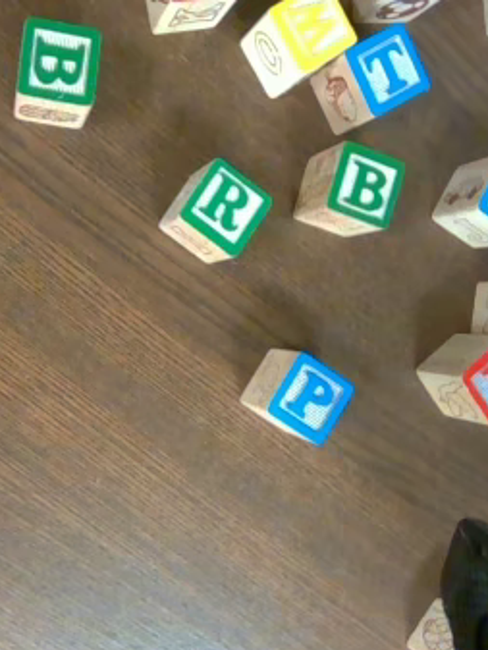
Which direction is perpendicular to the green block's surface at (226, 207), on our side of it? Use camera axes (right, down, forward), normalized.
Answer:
x=0.36, y=0.02, z=-0.93
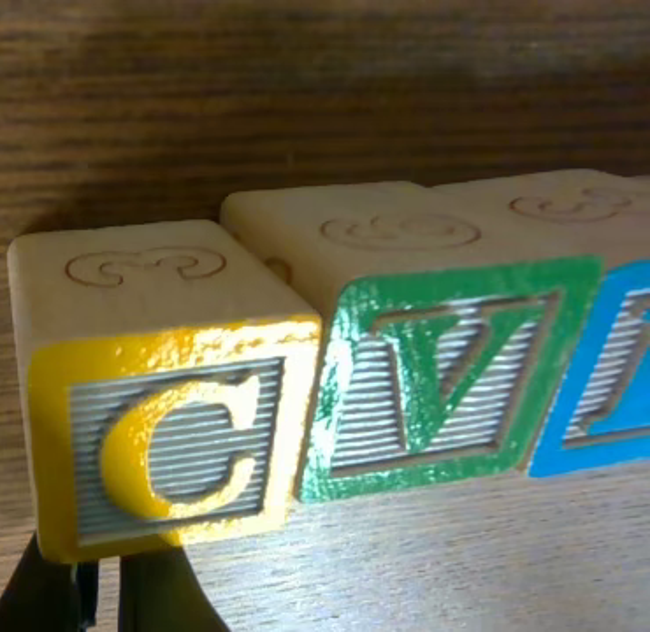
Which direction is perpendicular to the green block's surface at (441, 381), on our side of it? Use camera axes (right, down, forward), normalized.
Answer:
x=0.48, y=0.42, z=-0.77
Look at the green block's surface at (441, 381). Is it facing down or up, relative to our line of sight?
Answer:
Down.
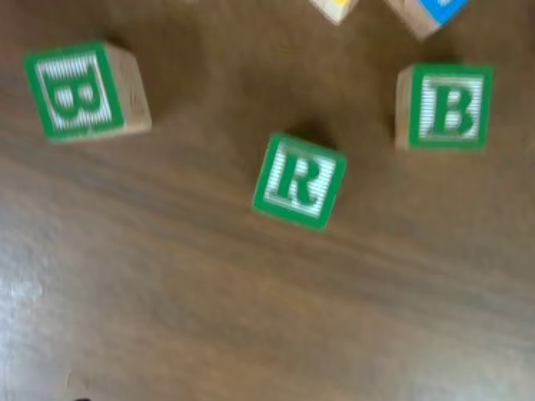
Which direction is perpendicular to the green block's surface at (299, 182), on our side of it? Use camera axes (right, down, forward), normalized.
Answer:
x=-0.12, y=0.16, z=-0.98
